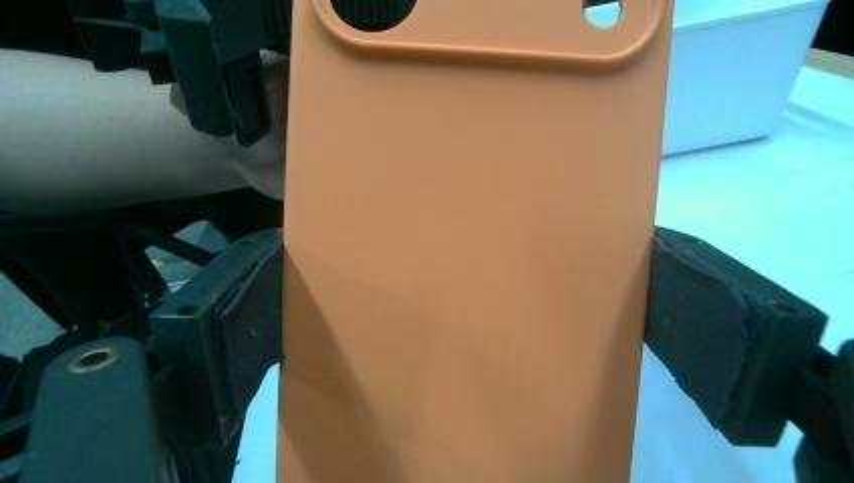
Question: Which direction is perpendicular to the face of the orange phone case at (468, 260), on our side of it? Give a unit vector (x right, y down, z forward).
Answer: (-0.03, 0.11, -0.99)

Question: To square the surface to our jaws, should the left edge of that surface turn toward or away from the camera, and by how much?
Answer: turn it 2 deg toward the camera

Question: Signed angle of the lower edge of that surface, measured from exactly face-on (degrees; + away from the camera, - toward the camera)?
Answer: 9

